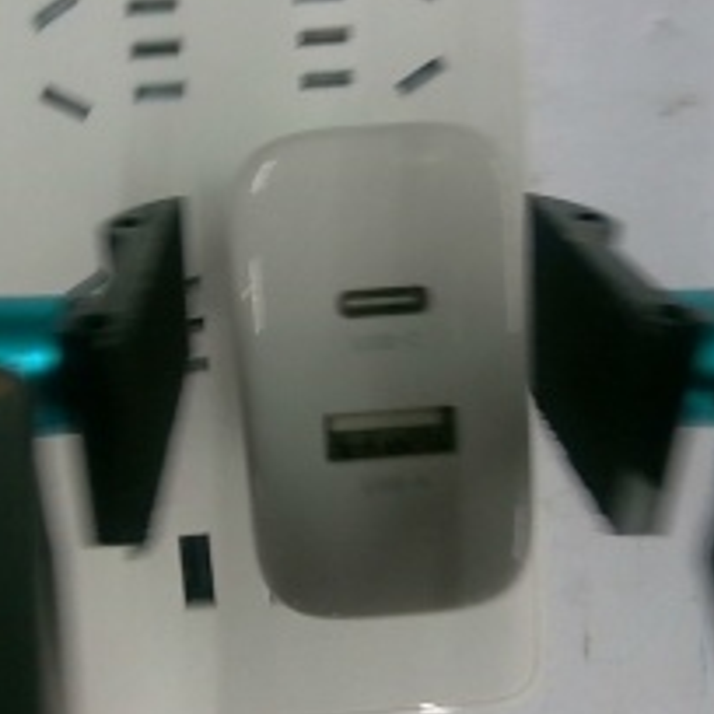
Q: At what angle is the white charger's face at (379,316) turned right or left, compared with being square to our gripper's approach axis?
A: 4 degrees left
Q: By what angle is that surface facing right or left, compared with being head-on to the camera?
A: 3 degrees right
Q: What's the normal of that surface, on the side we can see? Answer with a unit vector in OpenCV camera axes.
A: x=0.03, y=0.17, z=-0.98
